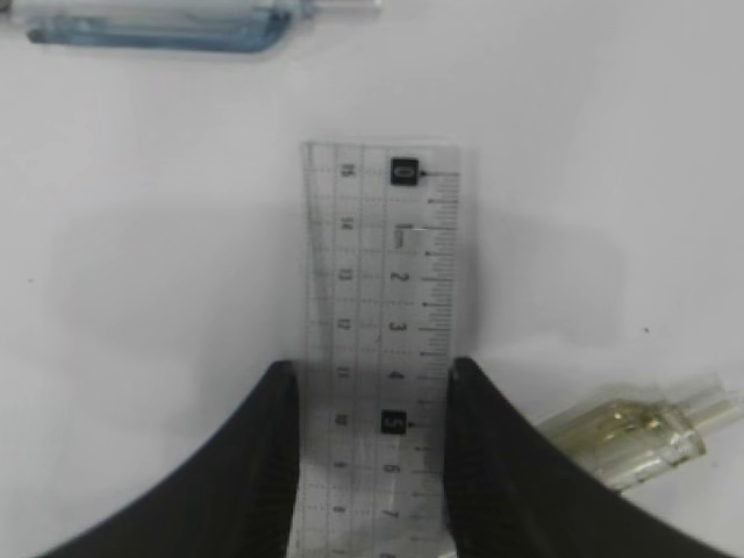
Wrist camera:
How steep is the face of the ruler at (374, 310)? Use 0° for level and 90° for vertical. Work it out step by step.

Normal (right, down, forward): [-0.06, 0.25, -0.97]
Up: [-0.03, 0.32, -0.95]
Result: 5°.

